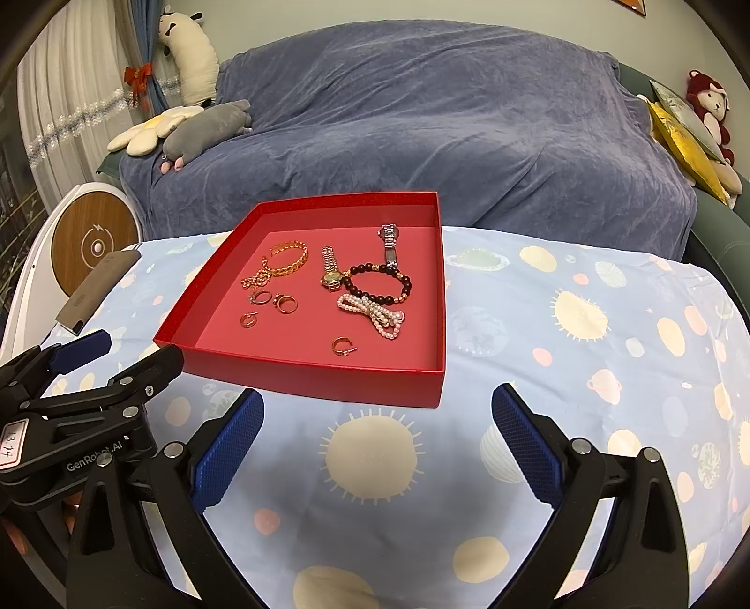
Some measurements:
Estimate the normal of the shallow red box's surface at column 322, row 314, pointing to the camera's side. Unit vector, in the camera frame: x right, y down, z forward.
x=-0.11, y=-0.68, z=-0.72

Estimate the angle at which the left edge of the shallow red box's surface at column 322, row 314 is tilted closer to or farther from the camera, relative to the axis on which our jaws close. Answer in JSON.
{"direction": "farther", "degrees": 7}

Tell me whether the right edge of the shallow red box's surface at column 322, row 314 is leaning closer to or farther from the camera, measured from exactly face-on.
Closer.

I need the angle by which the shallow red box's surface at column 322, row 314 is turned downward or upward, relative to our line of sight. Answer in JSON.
{"direction": "up", "degrees": 43}

